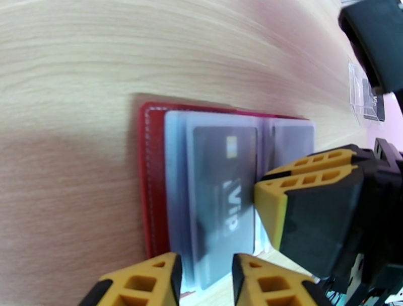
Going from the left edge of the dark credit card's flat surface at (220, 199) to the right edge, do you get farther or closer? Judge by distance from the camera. farther
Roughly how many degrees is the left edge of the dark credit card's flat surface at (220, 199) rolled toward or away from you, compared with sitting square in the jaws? toward me by 40°
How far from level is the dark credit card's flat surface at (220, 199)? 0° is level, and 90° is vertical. 4°
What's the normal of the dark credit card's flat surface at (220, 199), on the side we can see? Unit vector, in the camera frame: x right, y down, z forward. [0.65, 0.05, -0.76]
